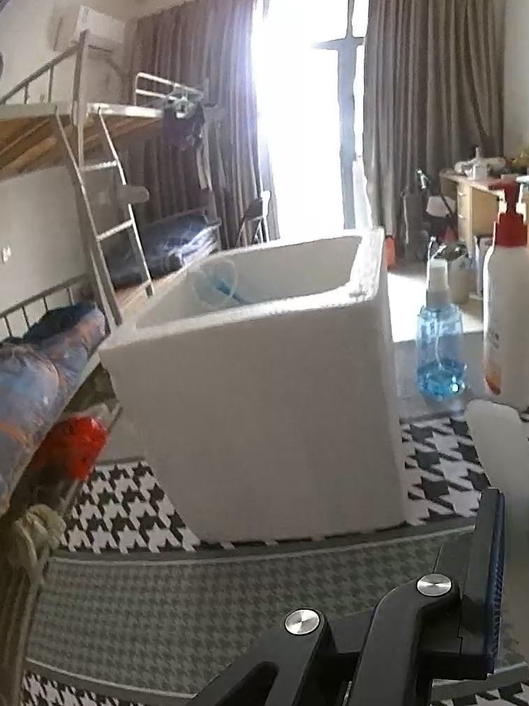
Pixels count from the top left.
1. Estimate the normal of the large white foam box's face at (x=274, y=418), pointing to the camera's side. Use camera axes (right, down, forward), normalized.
[-0.22, 0.47, -0.85]
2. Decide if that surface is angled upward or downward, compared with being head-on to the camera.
down
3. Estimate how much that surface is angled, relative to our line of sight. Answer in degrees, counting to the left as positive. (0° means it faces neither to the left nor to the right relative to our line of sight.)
13
